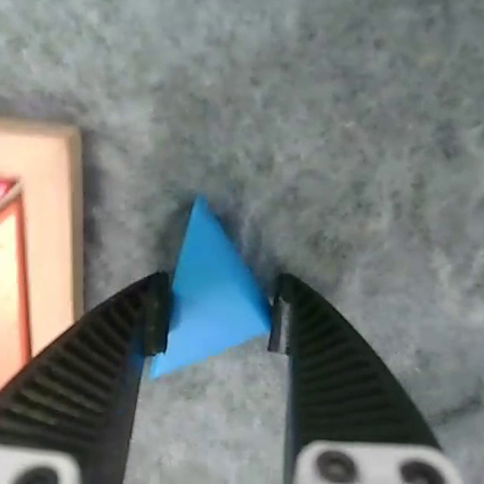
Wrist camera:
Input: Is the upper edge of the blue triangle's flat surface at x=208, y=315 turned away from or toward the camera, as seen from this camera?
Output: toward
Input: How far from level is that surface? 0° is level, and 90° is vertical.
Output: 8°
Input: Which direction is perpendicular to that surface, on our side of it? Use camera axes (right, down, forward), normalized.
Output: x=0.03, y=0.37, z=-0.93
